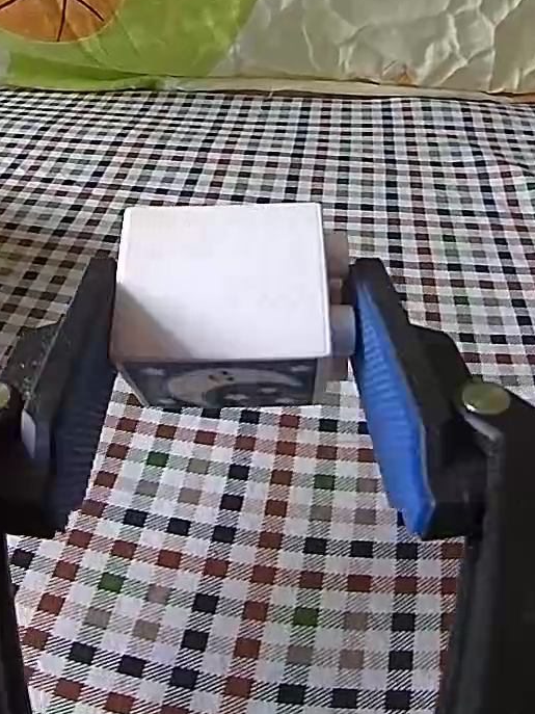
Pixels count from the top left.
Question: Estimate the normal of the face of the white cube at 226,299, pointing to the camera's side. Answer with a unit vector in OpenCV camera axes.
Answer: [-0.01, -0.31, -0.95]

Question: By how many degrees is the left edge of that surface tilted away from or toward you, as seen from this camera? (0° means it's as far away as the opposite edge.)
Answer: Away by 4 degrees.

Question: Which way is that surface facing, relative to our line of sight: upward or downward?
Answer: Up.

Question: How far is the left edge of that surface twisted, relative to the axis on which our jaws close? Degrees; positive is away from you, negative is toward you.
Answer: 4

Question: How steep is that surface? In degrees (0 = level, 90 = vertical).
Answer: 26 degrees.

